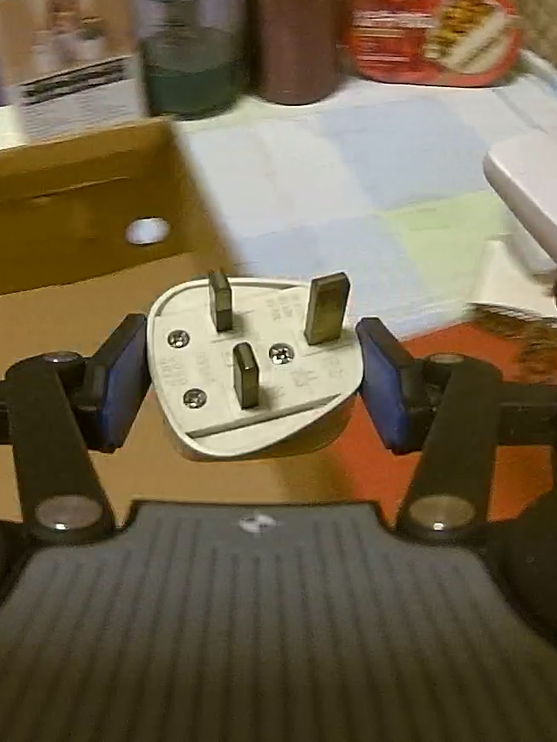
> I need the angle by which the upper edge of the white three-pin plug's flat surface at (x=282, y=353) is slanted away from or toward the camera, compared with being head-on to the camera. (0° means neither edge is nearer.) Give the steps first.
Normal (right, down, forward): [0.01, -0.45, -0.89]
Result: away from the camera by 28°
